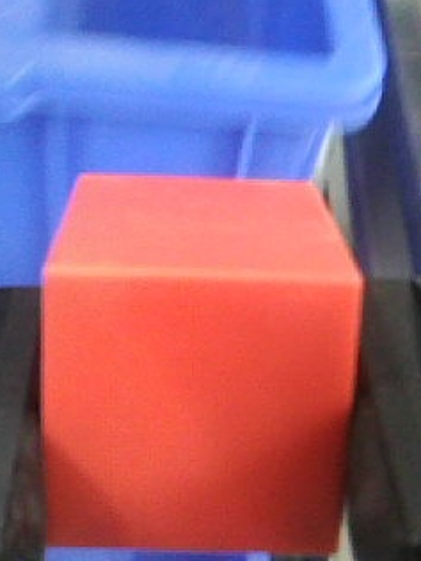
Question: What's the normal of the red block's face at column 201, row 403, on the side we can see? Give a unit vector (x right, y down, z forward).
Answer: x=0.08, y=0.52, z=-0.85

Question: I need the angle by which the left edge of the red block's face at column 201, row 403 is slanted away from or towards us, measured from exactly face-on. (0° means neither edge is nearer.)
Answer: Towards by 5°

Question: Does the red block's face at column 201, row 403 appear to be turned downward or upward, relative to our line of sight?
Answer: Down

